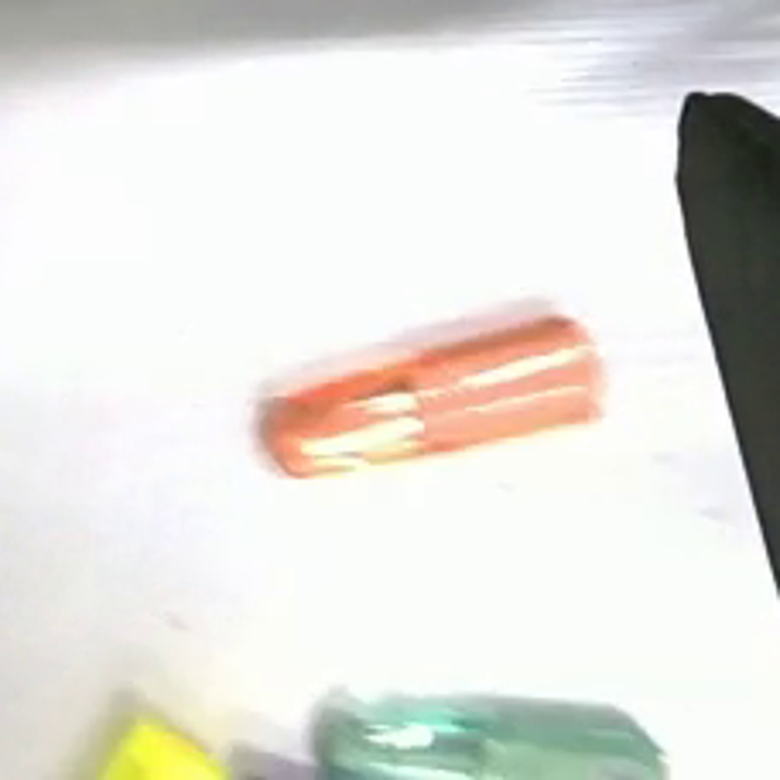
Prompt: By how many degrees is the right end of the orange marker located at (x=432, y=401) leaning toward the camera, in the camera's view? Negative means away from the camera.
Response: -7

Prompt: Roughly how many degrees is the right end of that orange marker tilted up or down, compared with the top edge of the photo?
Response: 15 degrees up

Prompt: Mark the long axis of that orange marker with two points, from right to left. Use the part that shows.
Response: (x=599, y=357) and (x=264, y=445)

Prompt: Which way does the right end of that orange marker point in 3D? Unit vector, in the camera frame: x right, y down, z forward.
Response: [0.96, -0.25, 0.09]

